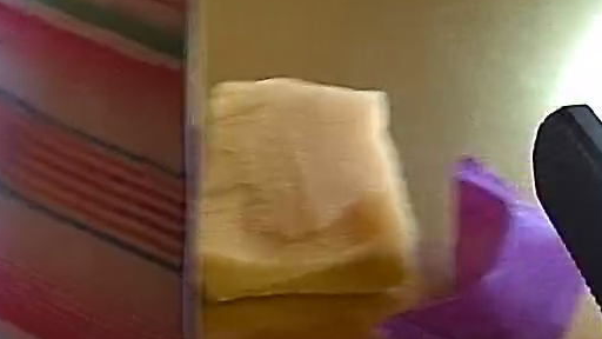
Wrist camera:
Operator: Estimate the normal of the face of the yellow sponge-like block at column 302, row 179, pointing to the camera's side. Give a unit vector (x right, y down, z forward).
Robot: x=0.00, y=-0.52, z=-0.85
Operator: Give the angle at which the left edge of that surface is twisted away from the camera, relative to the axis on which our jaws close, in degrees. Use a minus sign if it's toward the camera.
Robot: 5
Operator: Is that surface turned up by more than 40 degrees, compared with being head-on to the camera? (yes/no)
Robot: no
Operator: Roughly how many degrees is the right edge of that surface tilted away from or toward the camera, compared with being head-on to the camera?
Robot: 0 degrees
